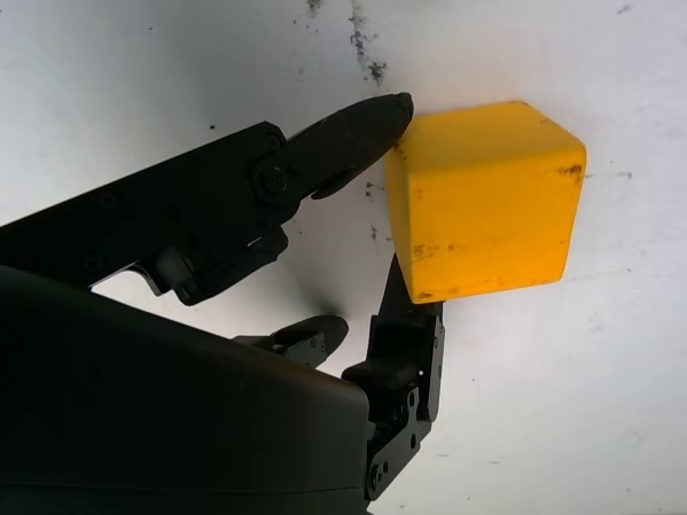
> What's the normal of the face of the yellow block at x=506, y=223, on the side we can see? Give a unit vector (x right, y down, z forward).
x=0.20, y=0.57, z=-0.79
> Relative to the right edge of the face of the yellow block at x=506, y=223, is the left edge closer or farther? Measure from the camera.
closer
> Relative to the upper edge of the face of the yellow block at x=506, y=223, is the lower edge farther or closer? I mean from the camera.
farther
